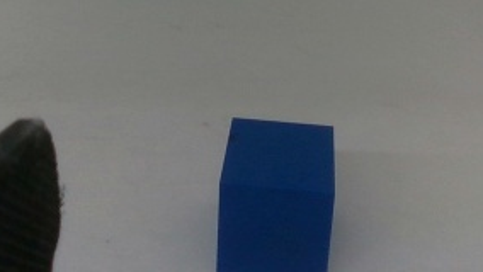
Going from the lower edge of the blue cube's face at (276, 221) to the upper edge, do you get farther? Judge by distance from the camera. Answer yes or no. No.
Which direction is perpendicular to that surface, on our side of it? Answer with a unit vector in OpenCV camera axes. (-0.10, 0.57, -0.81)
